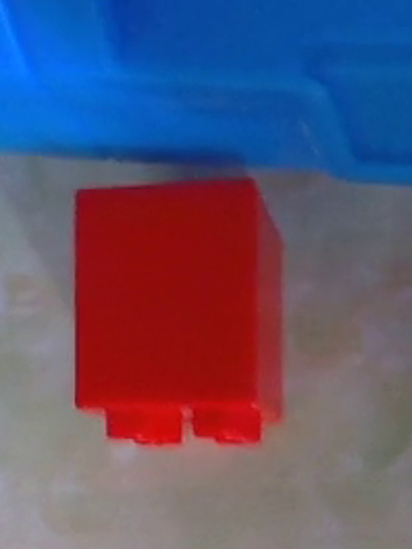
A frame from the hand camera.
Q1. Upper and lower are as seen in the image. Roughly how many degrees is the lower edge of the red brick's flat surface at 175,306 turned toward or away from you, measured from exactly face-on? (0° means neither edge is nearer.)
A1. toward me by 13°

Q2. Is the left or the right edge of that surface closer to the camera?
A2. the right edge

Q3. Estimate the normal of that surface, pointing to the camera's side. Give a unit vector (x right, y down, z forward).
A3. (-0.21, -0.26, -0.94)

